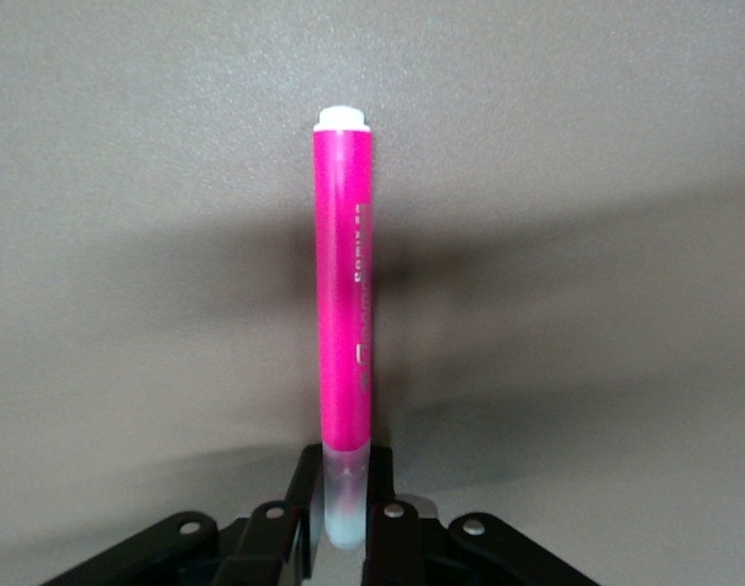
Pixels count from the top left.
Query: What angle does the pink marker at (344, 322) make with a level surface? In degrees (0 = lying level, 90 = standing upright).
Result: 1°
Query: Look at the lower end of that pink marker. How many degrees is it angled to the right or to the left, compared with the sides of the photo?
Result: 1° to the right
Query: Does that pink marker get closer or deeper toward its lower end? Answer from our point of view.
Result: deeper
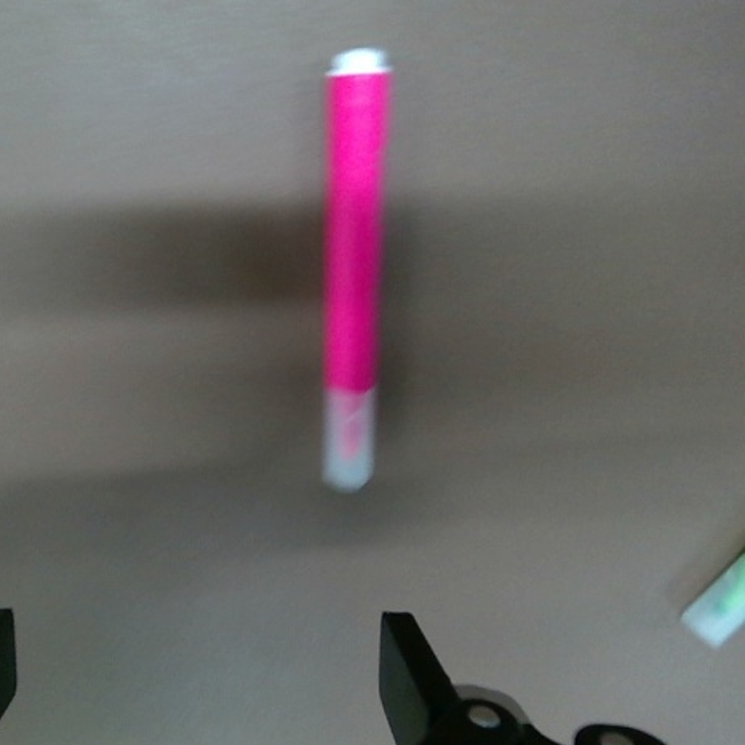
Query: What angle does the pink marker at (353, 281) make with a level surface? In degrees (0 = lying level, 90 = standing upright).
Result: 2°
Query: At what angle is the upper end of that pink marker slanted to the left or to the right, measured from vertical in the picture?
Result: 1° to the right
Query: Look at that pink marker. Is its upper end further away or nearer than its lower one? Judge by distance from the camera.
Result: nearer
